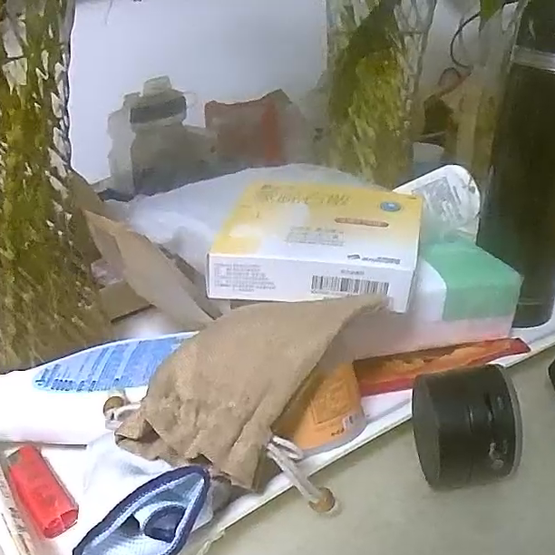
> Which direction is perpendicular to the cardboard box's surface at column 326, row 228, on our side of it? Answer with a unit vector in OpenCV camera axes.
x=0.01, y=-0.85, z=-0.53
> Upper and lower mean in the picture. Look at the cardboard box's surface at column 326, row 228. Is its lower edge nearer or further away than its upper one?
nearer
